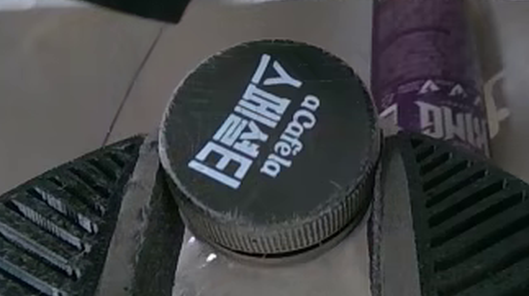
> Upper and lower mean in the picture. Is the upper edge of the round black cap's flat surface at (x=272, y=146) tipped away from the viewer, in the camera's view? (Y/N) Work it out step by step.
Normal (right, down, forward): [-0.11, -0.40, -0.91]
Result: Y
